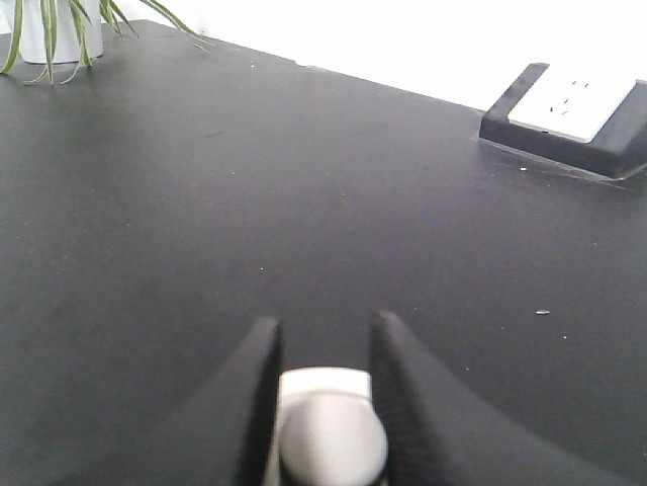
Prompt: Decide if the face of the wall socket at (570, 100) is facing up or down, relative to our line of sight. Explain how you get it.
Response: Normal (right, down, forward): (-0.41, -0.54, -0.73)
Result: up

